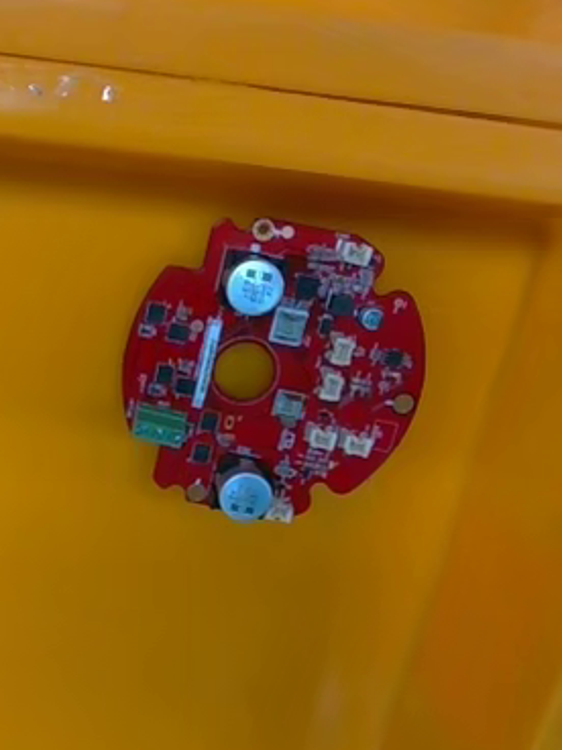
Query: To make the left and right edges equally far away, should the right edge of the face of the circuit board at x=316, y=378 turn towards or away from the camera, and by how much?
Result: Turn it towards the camera by 12 deg.
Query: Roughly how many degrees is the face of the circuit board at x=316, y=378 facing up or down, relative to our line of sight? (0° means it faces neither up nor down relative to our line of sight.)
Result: Down by 14 deg.
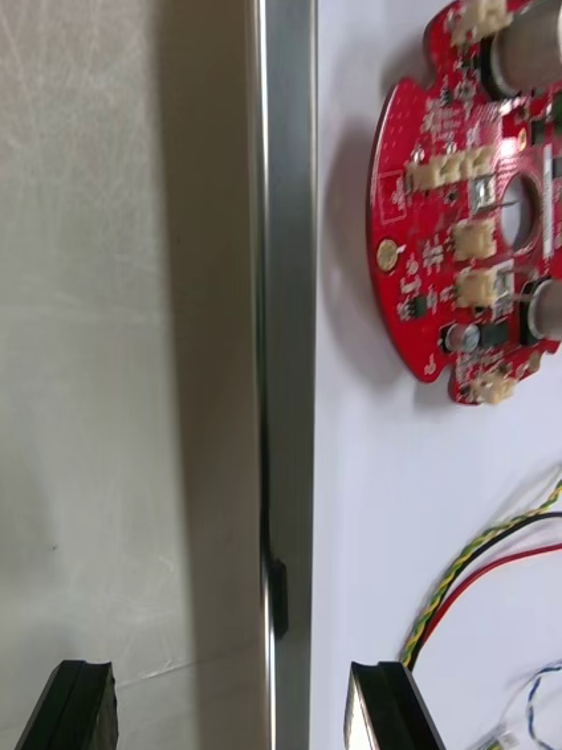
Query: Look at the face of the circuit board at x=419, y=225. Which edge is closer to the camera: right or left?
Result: Left.
